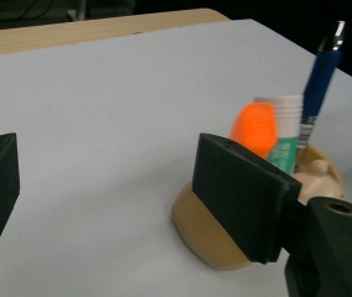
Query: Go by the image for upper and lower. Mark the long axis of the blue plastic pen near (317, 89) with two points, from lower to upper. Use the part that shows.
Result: (299, 149) and (339, 21)
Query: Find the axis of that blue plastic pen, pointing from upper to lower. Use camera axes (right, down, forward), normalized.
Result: [-0.12, 0.94, 0.31]
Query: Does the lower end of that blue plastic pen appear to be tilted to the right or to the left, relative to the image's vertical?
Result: left
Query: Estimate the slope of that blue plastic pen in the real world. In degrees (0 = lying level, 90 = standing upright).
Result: 59°
